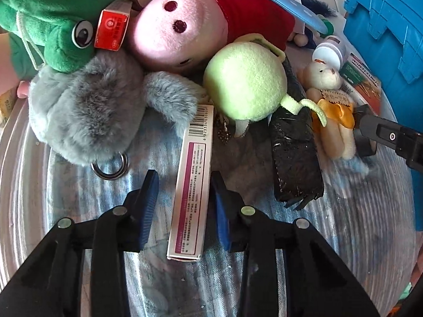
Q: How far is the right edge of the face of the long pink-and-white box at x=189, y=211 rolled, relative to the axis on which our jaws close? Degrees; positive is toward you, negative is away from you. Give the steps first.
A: Normal (right, down, forward): x=0.17, y=-0.41, z=-0.90
Line between the fingertips: x=0.98, y=-0.01, z=0.17
Result: -1
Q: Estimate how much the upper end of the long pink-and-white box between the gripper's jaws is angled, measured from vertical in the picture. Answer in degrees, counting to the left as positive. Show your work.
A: Ends: upper x=200, y=102; lower x=184, y=261
Result: -6
